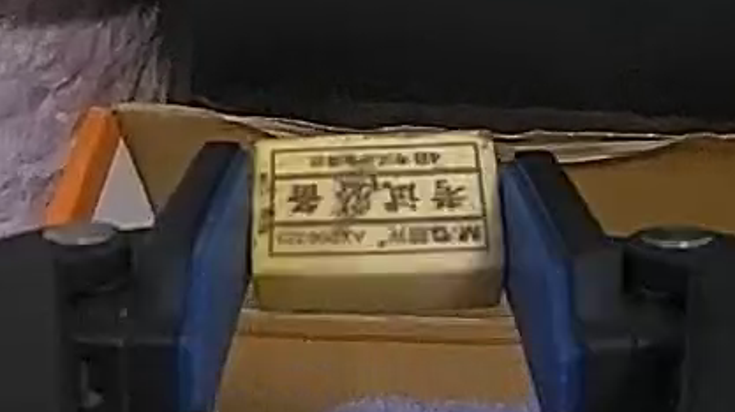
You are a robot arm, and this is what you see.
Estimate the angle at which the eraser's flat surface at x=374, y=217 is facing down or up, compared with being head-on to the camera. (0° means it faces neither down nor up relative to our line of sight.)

Up by 43 deg

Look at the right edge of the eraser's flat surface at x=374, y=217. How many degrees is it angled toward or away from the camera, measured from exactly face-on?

Toward by 4 deg

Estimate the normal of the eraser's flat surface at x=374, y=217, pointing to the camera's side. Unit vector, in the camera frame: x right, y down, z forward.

(-0.06, -0.68, -0.73)

